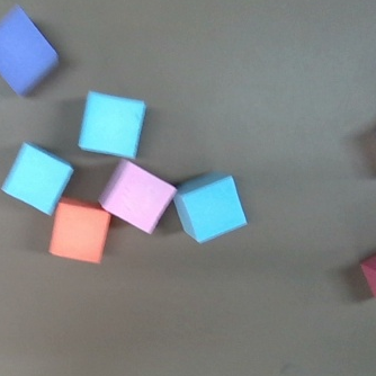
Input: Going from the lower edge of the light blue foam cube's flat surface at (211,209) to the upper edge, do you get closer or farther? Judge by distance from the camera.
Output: Closer
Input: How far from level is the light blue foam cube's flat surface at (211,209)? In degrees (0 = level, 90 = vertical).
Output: 1°
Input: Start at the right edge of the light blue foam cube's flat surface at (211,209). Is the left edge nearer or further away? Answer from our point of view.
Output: Nearer
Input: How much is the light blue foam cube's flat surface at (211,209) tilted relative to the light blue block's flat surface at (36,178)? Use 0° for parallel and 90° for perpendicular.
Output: 1°
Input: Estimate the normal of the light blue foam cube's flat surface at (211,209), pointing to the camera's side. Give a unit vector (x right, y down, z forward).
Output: x=0.27, y=0.13, z=-0.95
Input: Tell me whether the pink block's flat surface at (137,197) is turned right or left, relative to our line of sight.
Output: Right
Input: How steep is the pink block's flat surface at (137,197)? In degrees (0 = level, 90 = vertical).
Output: 0°
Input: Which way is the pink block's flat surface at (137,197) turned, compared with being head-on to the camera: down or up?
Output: Down
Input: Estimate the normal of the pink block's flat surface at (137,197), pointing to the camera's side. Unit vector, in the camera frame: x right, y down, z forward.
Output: x=0.28, y=0.13, z=-0.95
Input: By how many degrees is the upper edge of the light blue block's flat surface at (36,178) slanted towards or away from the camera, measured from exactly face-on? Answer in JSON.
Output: {"direction": "towards", "degrees": 5}
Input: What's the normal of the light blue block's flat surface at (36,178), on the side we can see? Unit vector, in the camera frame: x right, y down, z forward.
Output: x=0.28, y=0.12, z=-0.95
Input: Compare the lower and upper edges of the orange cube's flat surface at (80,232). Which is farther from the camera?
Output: The lower edge
